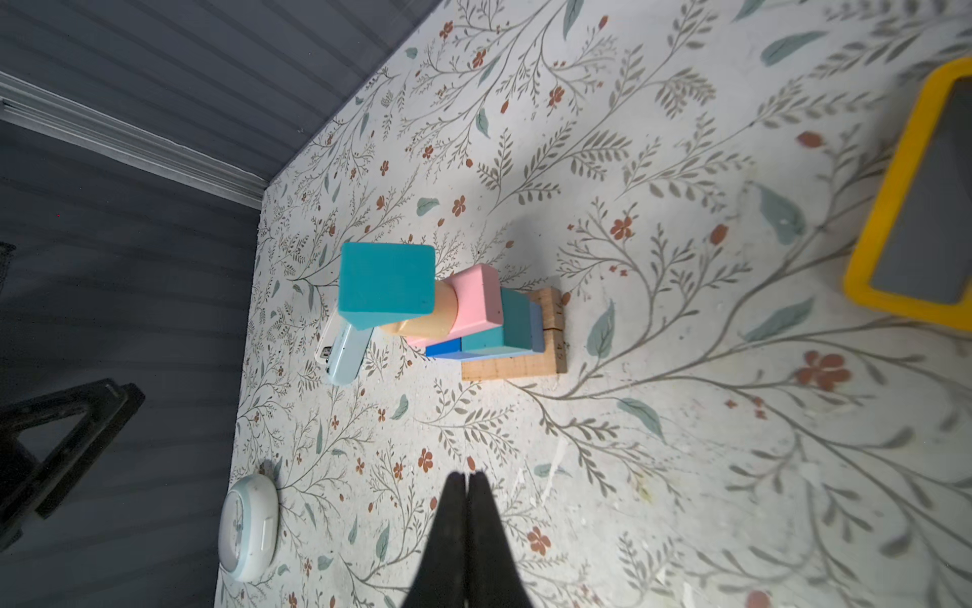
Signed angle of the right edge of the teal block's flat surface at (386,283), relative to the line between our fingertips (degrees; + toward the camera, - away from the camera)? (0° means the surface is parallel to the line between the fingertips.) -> -4
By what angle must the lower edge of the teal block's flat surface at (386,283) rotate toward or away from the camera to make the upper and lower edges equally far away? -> turn it away from the camera by 10°
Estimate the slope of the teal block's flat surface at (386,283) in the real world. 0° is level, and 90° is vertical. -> 45°
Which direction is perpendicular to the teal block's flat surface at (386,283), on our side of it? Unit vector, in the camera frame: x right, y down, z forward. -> (0.13, -0.12, -0.99)
